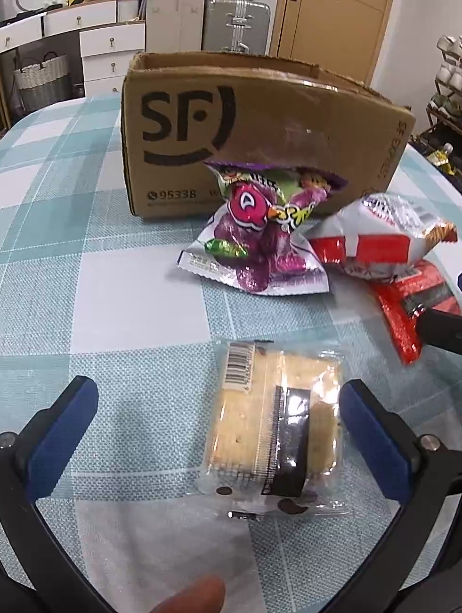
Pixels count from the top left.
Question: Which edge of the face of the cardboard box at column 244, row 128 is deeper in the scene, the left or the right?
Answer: the right edge

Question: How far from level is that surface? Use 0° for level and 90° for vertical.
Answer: 90 degrees

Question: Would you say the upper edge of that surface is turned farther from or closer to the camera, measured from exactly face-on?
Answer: closer to the camera

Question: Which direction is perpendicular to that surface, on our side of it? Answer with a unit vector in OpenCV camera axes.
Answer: x=0.18, y=0.82, z=-0.54

